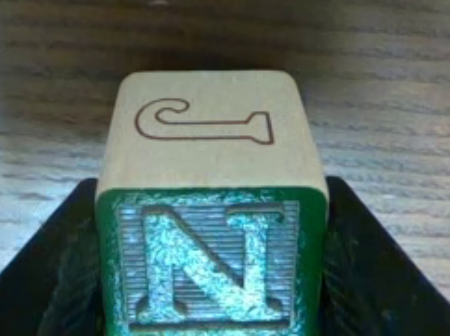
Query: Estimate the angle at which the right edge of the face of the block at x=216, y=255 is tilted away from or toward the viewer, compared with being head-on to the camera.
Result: away by 4 degrees
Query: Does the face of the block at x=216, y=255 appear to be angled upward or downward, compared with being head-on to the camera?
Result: down
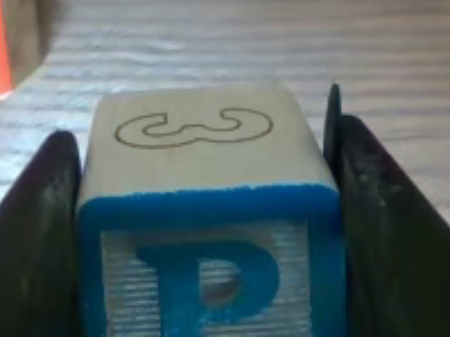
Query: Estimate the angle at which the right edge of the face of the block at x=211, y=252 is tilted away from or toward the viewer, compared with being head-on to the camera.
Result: away by 4 degrees
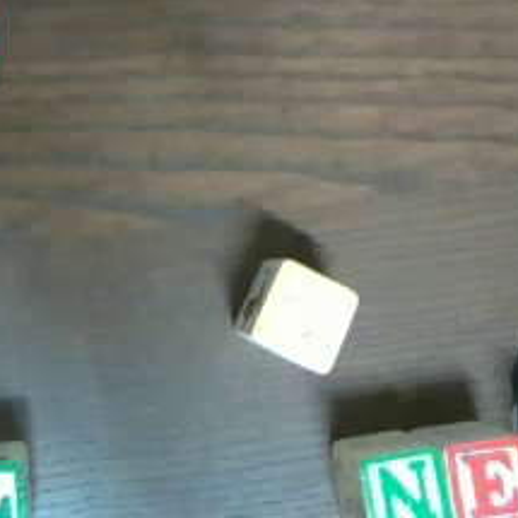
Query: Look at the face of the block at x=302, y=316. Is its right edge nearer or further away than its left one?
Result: further away
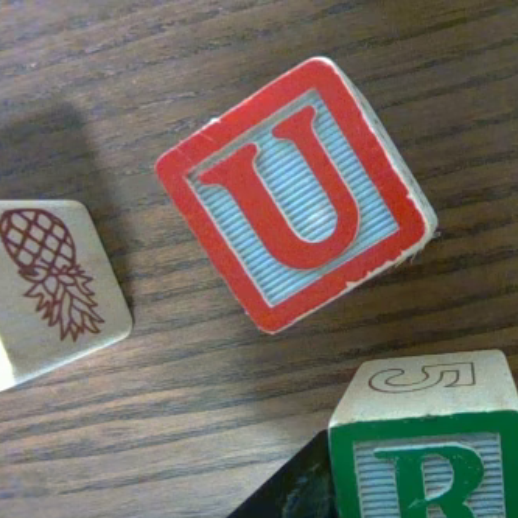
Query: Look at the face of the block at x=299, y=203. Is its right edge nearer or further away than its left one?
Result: nearer
